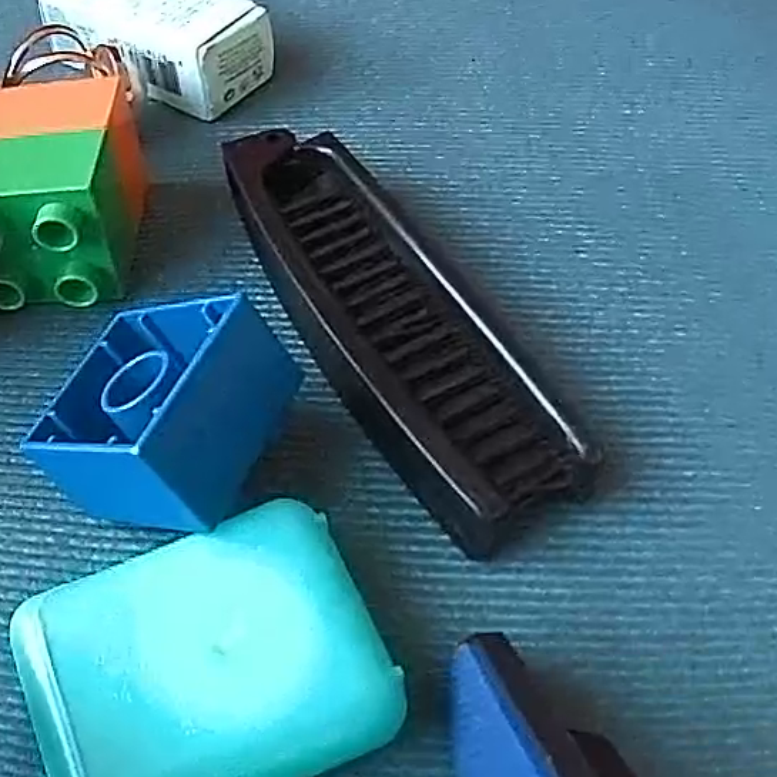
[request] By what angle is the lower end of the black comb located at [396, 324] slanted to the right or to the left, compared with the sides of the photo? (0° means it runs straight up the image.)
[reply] 33 deg right.
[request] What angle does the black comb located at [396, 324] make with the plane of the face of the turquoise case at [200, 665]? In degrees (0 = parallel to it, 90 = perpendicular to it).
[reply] 2 deg.
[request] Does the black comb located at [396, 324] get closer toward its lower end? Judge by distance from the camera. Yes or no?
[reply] Yes.
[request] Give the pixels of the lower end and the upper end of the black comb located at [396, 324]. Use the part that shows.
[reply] [527, 532] and [255, 121]
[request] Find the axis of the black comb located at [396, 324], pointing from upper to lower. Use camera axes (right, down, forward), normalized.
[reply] [0.44, 0.72, -0.54]
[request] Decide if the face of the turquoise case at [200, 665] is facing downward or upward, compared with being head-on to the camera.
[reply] Up.
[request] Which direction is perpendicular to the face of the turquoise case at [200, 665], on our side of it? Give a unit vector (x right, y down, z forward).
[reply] [0.01, -0.57, -0.82]
